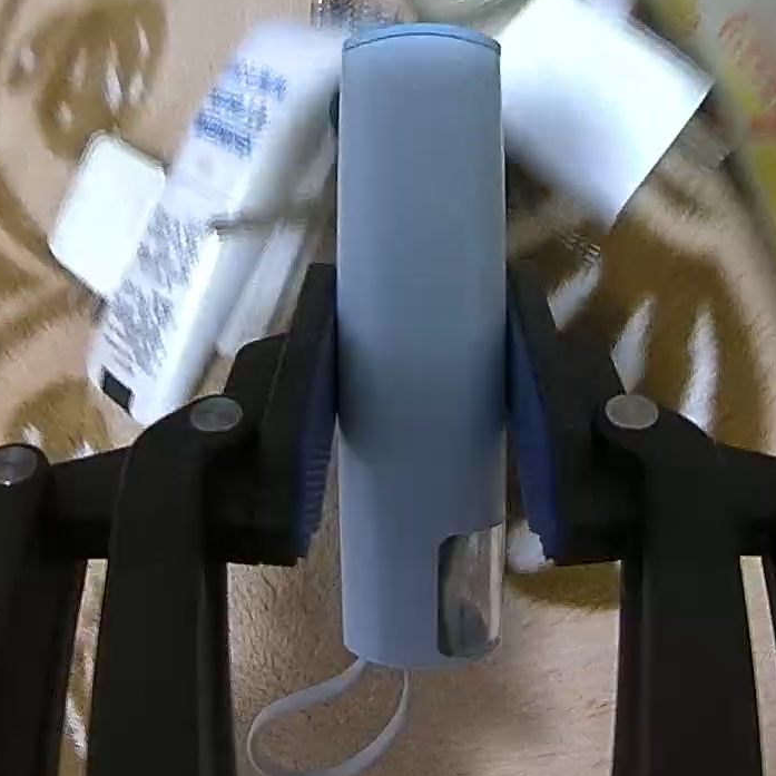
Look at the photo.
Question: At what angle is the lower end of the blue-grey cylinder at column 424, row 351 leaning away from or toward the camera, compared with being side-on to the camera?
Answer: 7° away

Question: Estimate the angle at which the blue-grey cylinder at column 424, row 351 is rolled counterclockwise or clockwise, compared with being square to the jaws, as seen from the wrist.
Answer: 1° counterclockwise

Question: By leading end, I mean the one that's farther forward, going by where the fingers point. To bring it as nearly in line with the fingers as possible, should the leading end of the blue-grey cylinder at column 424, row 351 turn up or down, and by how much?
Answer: turn it 60° down

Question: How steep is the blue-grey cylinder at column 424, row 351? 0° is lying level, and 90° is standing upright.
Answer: 11°

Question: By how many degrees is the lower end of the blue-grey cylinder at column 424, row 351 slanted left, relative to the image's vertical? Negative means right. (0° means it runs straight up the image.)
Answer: 0

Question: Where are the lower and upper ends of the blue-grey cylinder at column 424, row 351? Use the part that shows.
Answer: column 426, row 670 and column 422, row 24

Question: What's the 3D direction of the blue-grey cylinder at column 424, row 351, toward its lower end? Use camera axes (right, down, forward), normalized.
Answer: [0.00, 0.99, 0.15]

